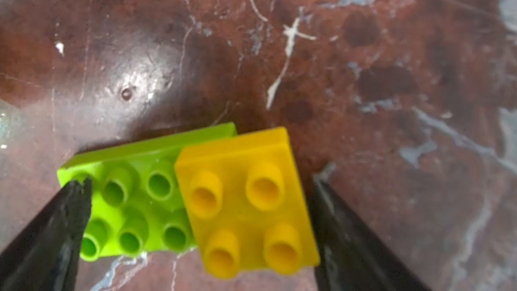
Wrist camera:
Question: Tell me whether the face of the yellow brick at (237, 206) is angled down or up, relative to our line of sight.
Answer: down

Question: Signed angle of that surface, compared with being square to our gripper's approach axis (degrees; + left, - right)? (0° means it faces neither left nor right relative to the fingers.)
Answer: 11

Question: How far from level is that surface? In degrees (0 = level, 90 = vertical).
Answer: 6°

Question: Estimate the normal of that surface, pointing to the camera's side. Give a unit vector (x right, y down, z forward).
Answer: [0.01, 0.40, -0.92]

